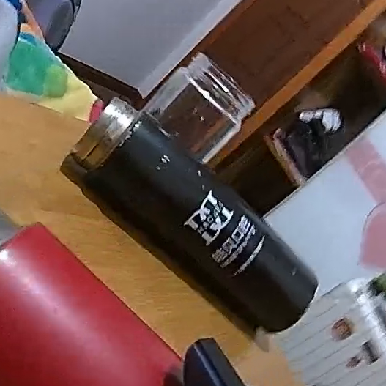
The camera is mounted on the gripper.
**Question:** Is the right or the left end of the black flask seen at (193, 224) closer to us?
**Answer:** left

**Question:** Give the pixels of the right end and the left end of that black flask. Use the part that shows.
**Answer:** (295, 322) and (86, 130)

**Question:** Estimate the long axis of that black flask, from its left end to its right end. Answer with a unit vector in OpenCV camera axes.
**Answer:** [0.71, 0.65, 0.27]

